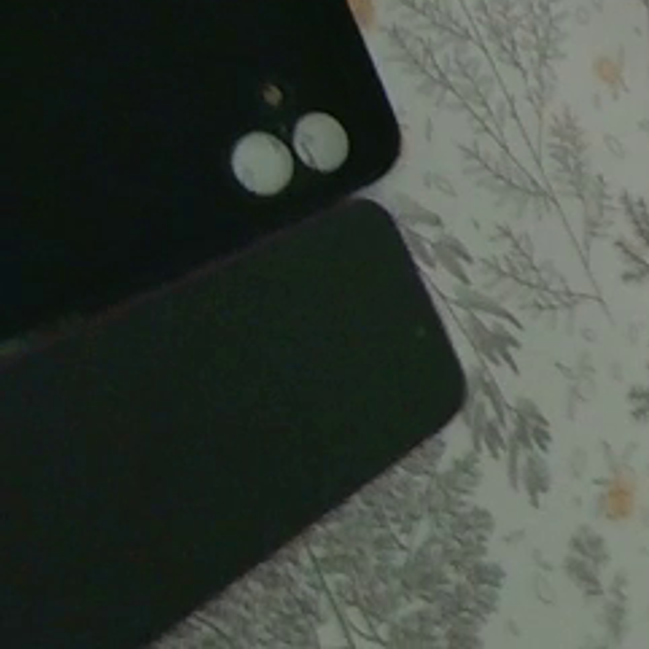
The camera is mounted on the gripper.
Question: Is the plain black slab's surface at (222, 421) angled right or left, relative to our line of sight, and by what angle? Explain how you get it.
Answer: Normal (right, down, forward): x=0.57, y=-0.11, z=-0.81
Result: Right by 32 degrees

